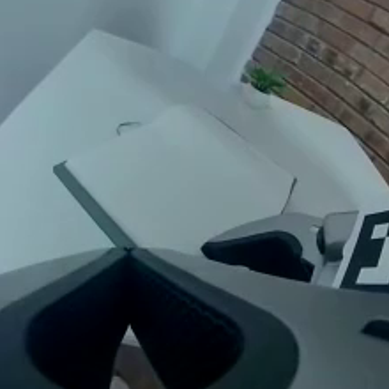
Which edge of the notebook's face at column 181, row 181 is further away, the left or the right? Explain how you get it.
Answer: Normal (right, down, forward): [0.44, -0.61, -0.66]
Result: The right edge.
